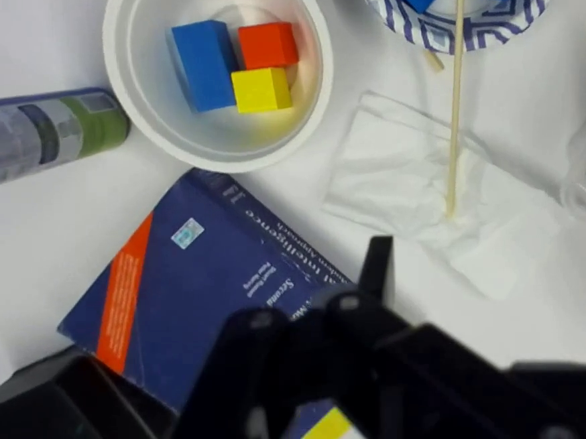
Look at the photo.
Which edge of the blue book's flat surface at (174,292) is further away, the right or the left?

left

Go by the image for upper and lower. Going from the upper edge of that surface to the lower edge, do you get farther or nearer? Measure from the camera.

farther

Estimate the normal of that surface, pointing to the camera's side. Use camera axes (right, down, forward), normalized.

[-0.29, 0.26, -0.92]

